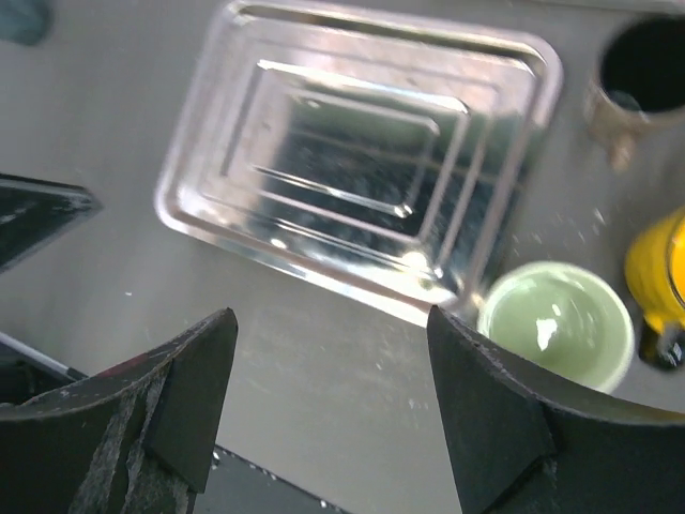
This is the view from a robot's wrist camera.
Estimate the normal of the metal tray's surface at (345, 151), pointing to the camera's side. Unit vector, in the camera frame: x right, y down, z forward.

x=-0.29, y=-0.08, z=-0.95

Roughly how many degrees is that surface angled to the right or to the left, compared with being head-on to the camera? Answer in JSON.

{"direction": "left", "degrees": 18}

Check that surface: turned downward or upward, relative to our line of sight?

Up.

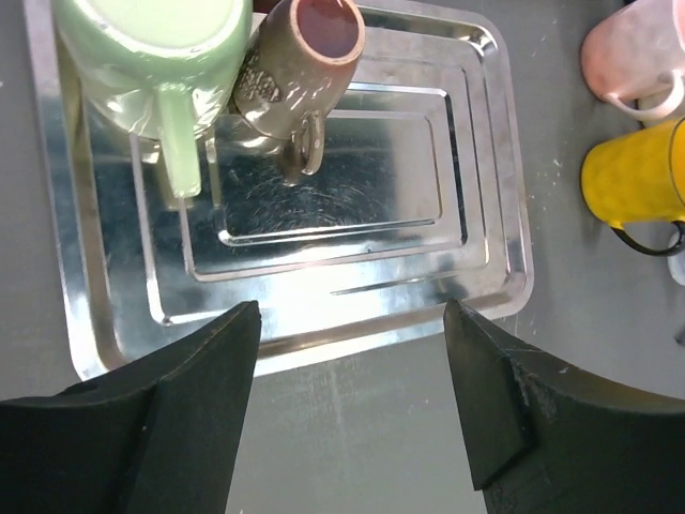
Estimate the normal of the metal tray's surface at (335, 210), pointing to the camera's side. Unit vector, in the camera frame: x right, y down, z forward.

x=0.41, y=-0.04, z=-0.91

